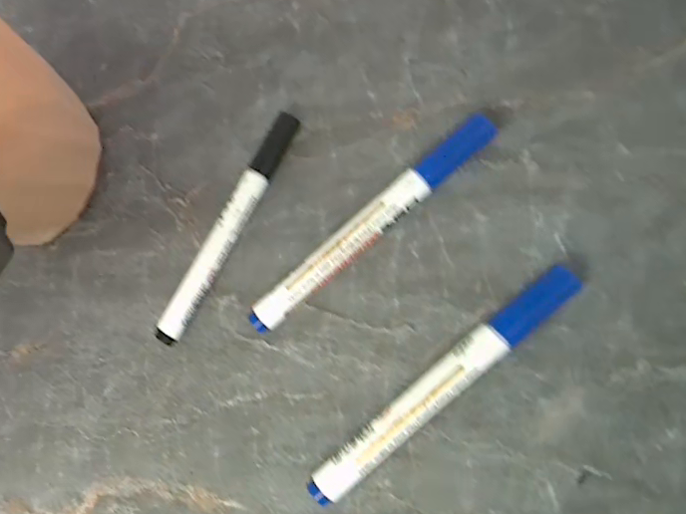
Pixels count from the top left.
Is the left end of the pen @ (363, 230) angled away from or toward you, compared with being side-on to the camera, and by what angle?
2 deg away
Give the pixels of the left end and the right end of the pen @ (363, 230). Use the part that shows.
(253, 325) and (490, 120)
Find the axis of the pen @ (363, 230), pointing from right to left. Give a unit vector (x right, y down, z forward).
[-0.75, 0.66, 0.07]
